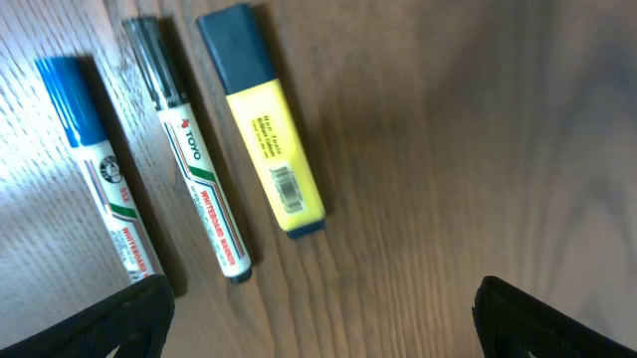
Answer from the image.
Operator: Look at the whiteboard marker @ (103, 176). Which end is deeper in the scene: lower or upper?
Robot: The lower end.
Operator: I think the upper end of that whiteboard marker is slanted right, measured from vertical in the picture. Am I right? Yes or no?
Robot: No.
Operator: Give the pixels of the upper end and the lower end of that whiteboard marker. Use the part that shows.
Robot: (51, 57) and (148, 279)
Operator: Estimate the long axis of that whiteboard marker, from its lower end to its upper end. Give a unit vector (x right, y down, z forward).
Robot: [-0.19, -0.93, -0.32]
